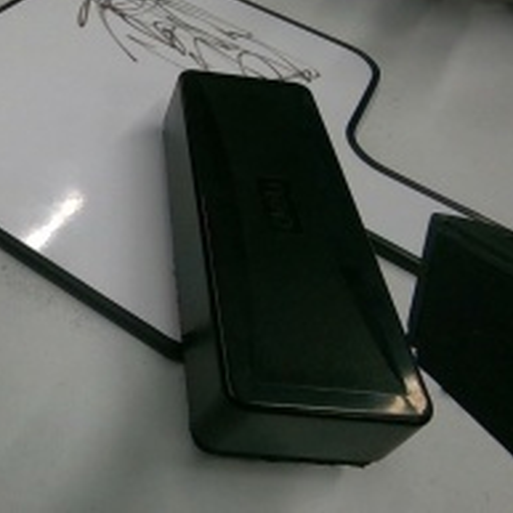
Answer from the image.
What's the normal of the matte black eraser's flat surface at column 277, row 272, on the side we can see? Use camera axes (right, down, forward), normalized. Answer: x=0.33, y=-0.59, z=-0.74
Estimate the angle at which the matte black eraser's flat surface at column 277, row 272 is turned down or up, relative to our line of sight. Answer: Up by 38 degrees.
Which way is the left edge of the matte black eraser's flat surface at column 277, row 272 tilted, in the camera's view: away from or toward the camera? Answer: Toward the camera.
